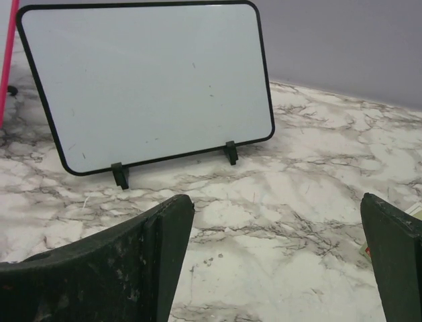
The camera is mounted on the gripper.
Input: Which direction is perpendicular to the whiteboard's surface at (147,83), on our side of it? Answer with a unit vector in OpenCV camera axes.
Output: (0.13, 0.18, -0.98)
